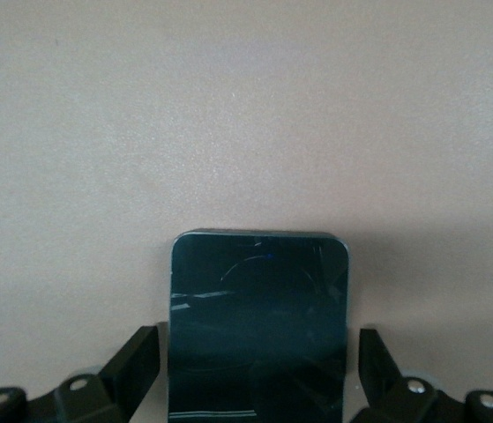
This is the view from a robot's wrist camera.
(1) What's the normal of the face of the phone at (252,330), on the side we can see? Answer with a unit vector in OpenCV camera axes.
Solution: [-0.10, -0.01, -0.99]
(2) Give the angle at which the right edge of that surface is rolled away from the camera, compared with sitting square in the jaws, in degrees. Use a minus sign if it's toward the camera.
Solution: 0
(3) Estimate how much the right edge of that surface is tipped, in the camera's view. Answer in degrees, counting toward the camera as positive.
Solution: 5
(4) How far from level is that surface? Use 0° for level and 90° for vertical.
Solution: 1°
